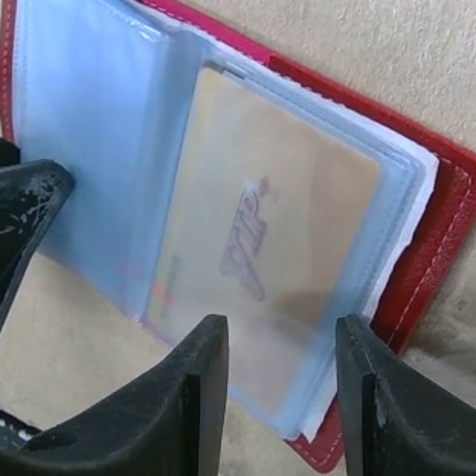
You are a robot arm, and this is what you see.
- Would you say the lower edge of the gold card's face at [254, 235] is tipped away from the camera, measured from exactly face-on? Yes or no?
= yes
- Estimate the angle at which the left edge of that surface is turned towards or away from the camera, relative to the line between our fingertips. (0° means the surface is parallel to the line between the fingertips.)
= away by 33°
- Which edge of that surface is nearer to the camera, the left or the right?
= right
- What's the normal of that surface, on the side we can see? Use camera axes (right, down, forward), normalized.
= x=-0.61, y=0.30, z=-0.73
